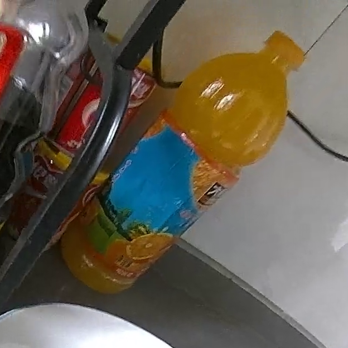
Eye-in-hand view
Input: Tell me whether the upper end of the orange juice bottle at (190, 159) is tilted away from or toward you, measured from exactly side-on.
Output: toward
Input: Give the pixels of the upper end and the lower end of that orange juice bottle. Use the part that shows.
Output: (292, 41) and (81, 281)
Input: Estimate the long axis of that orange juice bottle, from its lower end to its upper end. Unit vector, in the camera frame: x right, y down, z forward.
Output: x=0.65, y=-0.74, z=-0.18
